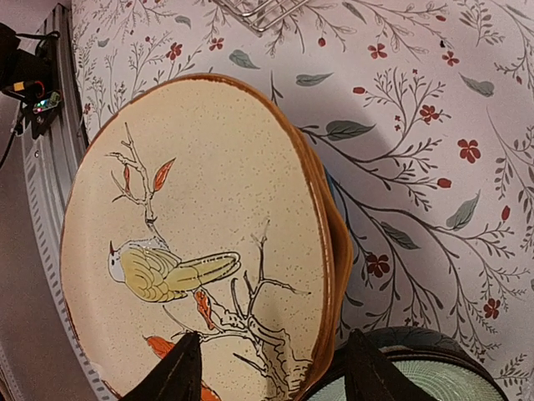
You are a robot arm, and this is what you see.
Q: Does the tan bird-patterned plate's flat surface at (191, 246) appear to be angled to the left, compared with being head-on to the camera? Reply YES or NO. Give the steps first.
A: Normal (right, down, forward): [-0.41, -0.14, -0.90]
Result: YES
